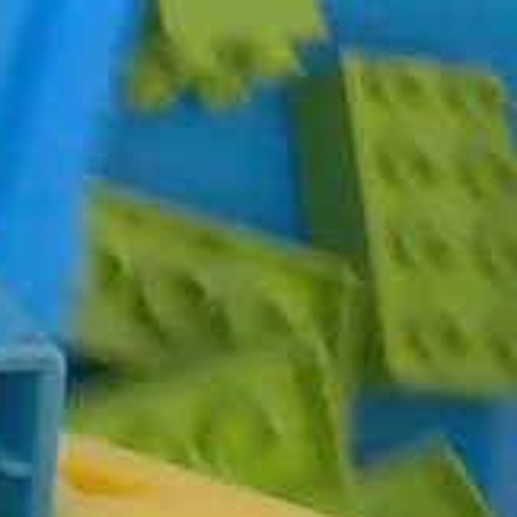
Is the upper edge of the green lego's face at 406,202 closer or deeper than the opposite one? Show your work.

Normal (right, down, forward): [0.50, -0.23, -0.84]
Result: deeper

